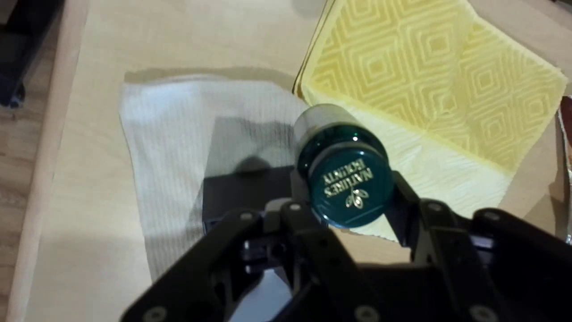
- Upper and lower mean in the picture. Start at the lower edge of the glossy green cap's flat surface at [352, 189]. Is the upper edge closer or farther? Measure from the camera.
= closer
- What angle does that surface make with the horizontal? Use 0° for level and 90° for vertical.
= 11 degrees
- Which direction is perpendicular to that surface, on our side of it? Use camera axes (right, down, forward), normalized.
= [0.06, 0.20, -0.98]
